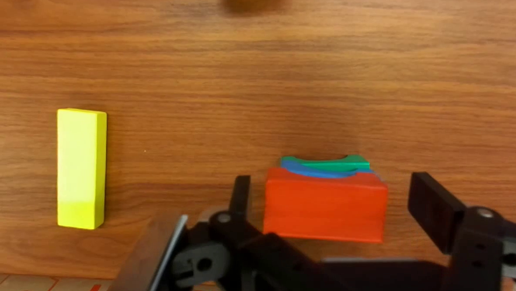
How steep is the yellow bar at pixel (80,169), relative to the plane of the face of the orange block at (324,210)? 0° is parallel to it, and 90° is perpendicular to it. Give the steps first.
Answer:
Ends: upper (80,109); lower (81,230)
Axis, lower to upper (right, down, forward): x=0.10, y=-0.98, z=-0.17
Other normal: x=-0.10, y=0.11, z=-0.99
Result: 3°
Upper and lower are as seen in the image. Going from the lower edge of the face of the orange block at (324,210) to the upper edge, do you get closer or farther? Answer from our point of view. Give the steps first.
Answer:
Normal (right, down, forward): x=-0.10, y=0.11, z=-0.99
Result: closer
